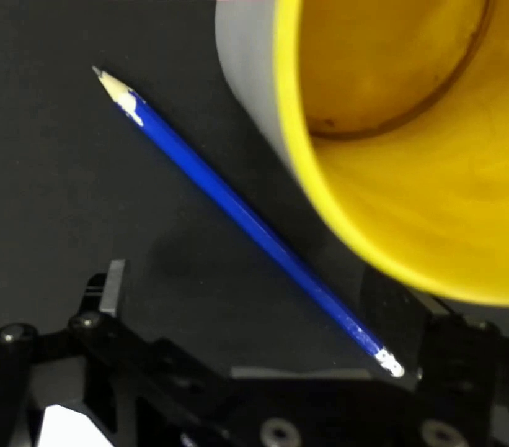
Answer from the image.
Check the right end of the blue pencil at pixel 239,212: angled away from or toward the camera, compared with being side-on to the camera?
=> Away.
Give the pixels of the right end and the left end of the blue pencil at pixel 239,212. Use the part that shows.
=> 402,375 and 93,66
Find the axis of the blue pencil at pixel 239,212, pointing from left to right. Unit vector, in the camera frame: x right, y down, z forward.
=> [0.63, 0.65, 0.43]
